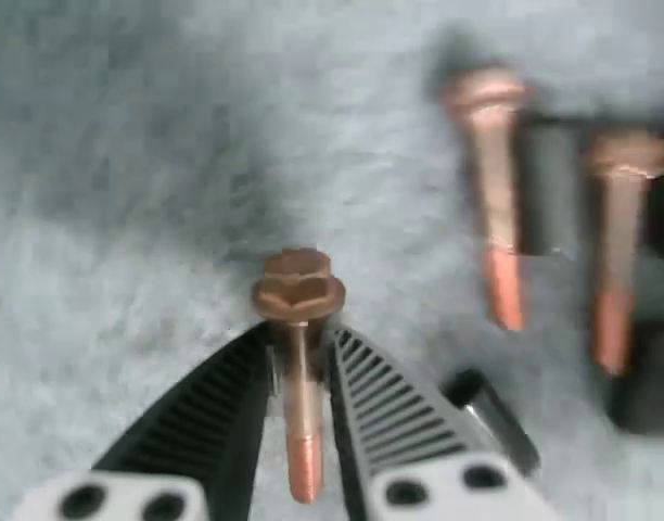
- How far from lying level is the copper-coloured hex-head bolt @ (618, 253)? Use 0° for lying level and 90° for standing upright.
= 1°.
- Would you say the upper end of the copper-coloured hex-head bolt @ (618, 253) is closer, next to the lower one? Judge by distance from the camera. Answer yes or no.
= Yes.
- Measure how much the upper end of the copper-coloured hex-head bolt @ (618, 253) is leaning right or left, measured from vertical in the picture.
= 5° right.
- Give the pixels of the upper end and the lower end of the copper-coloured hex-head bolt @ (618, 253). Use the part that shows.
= (628, 130) and (608, 374)
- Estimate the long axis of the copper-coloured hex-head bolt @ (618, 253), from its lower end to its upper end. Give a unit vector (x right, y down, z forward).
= (-0.13, -0.93, -0.35)
